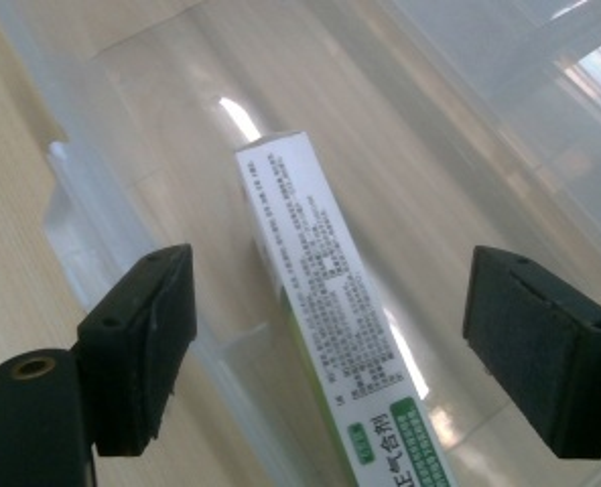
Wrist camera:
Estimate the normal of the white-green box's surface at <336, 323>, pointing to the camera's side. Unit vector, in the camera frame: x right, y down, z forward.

x=-0.02, y=-0.27, z=-0.96

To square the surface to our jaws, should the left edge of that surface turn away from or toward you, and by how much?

Turn it toward me by 3 degrees

